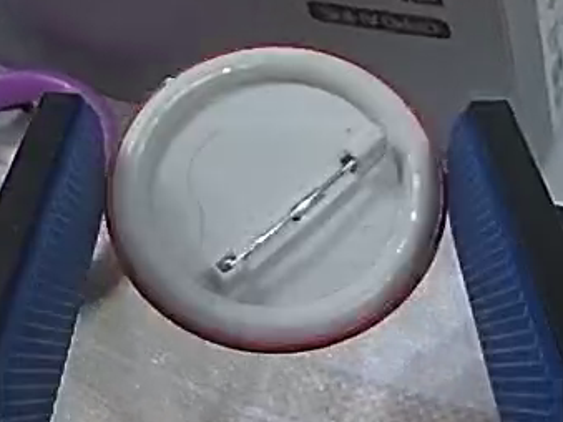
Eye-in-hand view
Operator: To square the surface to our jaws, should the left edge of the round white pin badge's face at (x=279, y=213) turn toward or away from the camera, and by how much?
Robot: turn it 3 degrees away from the camera
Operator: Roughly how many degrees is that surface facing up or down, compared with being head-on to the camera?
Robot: 19 degrees up
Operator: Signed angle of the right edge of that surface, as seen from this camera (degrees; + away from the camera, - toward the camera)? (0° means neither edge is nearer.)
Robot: 4
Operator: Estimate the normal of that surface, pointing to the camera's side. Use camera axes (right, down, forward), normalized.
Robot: (0.06, -0.33, -0.94)
